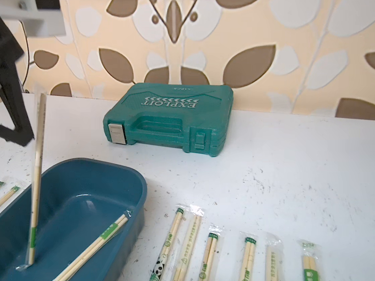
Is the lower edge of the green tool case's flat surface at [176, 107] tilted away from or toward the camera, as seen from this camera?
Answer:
toward the camera
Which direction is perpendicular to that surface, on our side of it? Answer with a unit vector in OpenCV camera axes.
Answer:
(0.00, -0.82, -0.57)
